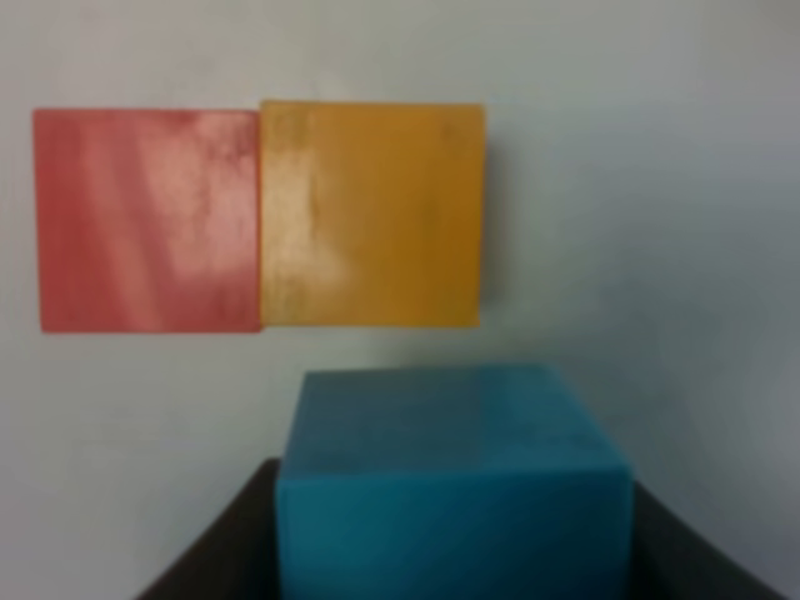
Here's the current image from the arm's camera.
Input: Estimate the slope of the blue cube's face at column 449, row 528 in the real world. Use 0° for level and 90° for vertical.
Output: 4 degrees
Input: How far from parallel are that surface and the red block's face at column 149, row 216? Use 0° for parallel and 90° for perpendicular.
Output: 3 degrees
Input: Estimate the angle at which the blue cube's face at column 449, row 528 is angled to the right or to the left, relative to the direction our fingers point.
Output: 2 degrees to the right
